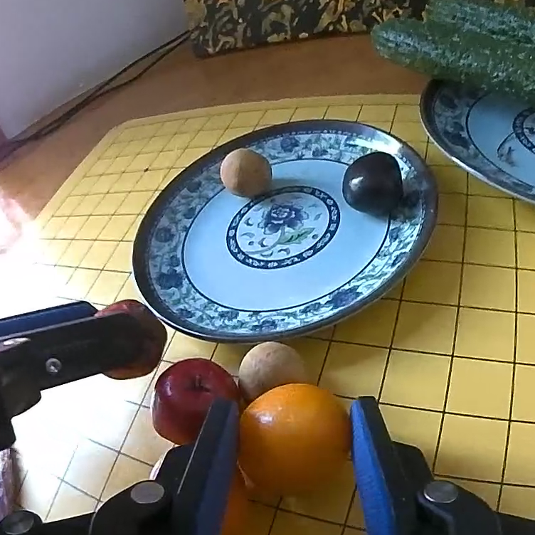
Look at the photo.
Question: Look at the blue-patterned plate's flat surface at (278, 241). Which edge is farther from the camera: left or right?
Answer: Left.

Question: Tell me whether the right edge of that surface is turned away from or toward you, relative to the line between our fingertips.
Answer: Toward.

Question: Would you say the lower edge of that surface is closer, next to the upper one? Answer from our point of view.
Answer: Yep.

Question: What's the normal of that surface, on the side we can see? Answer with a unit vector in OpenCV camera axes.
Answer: (-0.29, -0.64, -0.71)

